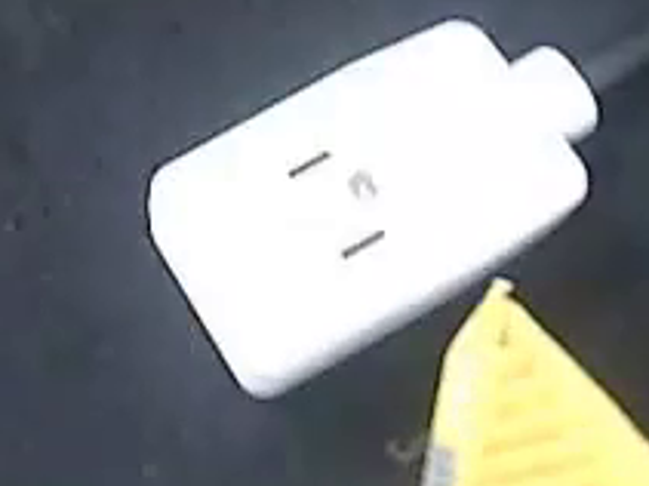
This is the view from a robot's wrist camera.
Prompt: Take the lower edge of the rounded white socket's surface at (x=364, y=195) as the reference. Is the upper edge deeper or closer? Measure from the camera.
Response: Deeper.

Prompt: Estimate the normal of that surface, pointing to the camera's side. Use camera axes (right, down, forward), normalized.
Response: x=-0.01, y=-0.25, z=-0.97

